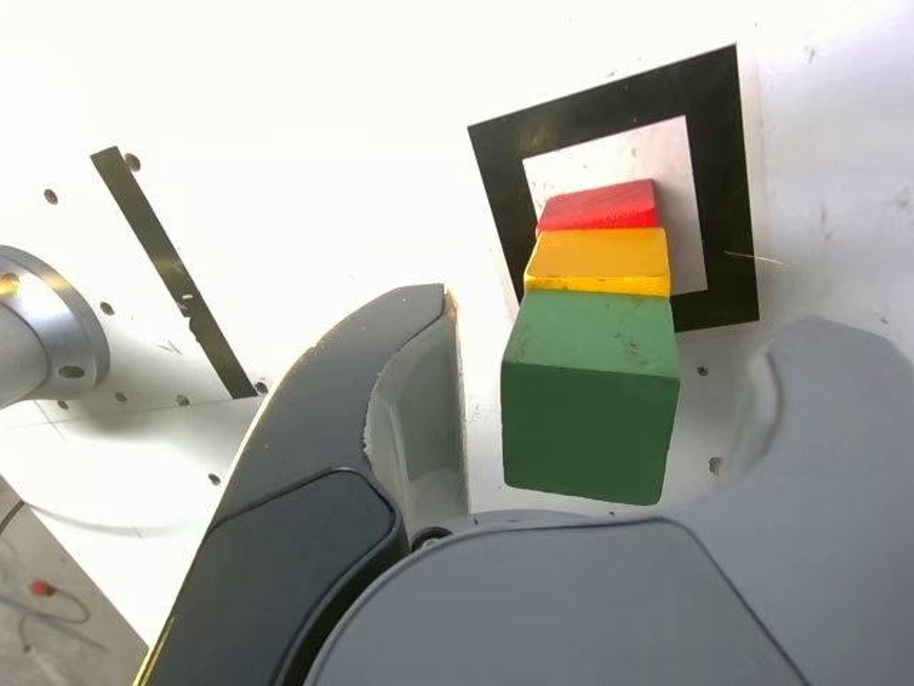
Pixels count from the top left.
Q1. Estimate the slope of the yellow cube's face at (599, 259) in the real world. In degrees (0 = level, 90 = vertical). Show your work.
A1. Normal (right, down, forward): (-0.15, -0.84, -0.52)
Up: (-0.26, 0.50, -0.83)
Result: 87°

